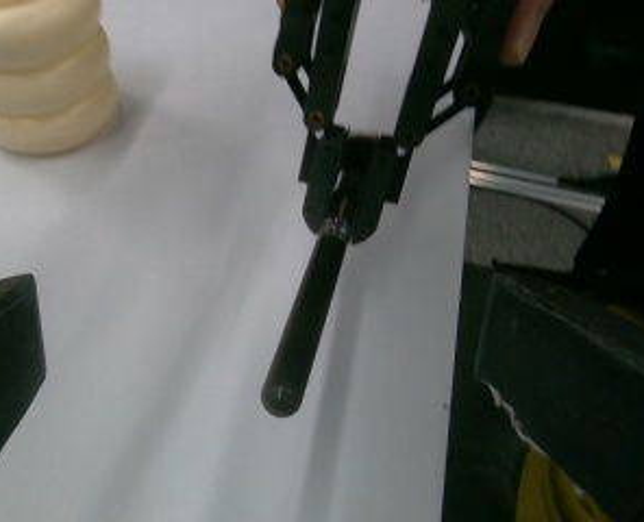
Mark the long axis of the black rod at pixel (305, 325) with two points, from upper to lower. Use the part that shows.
(332, 237) and (276, 416)
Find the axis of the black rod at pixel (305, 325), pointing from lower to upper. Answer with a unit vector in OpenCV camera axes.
(0.19, -0.61, 0.77)
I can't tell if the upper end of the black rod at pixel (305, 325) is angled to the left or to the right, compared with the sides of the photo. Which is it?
Right
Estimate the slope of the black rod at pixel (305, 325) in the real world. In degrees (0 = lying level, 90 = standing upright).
12 degrees
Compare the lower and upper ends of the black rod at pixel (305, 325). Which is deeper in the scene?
Upper
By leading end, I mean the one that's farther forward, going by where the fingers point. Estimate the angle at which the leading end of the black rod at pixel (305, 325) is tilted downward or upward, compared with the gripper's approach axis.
Up by 24 degrees
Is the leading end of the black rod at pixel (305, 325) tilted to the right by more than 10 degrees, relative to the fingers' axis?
Yes
